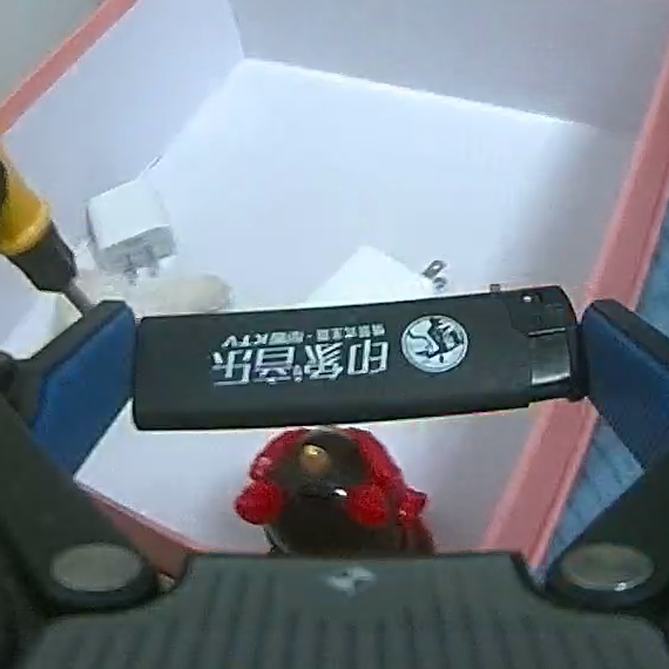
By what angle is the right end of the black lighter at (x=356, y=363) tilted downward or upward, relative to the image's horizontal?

5 degrees upward.

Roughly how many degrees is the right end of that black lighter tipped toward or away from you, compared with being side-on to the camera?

2 degrees away from me.

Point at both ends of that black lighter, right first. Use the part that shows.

(x=583, y=335) and (x=128, y=379)

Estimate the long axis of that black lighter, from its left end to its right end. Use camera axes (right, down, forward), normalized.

[1.00, -0.09, 0.02]

